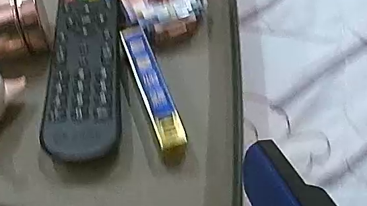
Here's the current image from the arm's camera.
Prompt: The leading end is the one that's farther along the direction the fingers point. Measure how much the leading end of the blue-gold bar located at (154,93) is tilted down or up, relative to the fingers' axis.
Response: 34° up.

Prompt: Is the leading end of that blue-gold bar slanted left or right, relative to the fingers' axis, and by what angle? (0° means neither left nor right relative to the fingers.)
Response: 16° left.

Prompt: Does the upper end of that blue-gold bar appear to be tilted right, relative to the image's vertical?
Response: No.

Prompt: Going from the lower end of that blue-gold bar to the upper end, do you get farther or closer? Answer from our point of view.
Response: Farther.

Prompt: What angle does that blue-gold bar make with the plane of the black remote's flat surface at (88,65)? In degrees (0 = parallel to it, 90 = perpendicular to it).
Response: 3°.

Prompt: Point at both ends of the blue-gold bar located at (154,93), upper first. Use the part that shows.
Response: (129,26) and (179,160)

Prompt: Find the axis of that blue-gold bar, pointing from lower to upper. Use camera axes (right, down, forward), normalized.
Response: [-0.34, -0.82, 0.45]

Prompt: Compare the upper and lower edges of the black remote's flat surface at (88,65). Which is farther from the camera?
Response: Upper.

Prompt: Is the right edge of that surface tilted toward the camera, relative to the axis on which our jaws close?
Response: Yes.

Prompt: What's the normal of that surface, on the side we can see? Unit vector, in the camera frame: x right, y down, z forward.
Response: [0.01, -0.53, -0.85]

